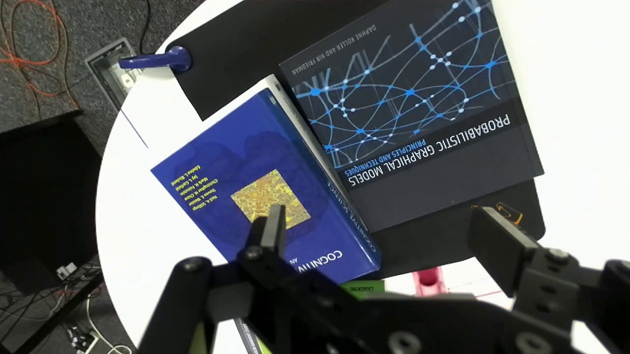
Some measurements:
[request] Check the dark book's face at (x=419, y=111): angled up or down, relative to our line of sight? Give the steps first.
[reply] Normal (right, down, forward): [-0.16, 0.41, -0.90]
Result: down
